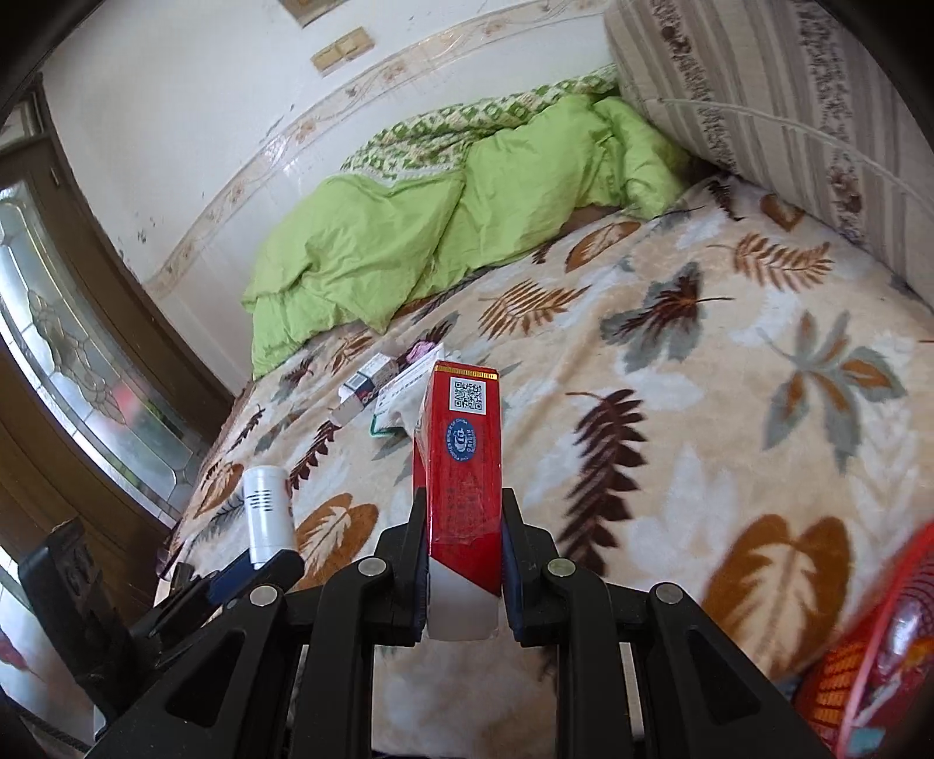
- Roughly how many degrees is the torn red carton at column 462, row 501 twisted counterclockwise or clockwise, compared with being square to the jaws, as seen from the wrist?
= 1° CCW
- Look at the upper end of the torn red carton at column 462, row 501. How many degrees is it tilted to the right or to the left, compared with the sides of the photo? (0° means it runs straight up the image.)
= 1° left
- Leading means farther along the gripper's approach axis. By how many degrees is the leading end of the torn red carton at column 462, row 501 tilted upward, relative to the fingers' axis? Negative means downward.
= 56
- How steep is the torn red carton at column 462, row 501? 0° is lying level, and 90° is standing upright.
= 28°
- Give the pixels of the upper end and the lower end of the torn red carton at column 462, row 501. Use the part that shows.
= column 460, row 361 and column 465, row 640
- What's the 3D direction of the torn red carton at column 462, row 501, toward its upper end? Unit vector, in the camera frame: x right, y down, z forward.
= x=-0.02, y=-0.92, z=0.39
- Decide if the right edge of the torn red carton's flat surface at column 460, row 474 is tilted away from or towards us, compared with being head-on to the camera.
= Away
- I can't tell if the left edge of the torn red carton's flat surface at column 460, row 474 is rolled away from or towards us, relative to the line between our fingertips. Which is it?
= Towards
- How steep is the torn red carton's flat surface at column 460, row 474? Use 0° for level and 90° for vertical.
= 48°
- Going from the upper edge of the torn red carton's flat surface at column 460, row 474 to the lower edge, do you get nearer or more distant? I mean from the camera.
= Nearer
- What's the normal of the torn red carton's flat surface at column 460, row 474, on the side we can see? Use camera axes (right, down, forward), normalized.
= x=0.22, y=-0.42, z=-0.88
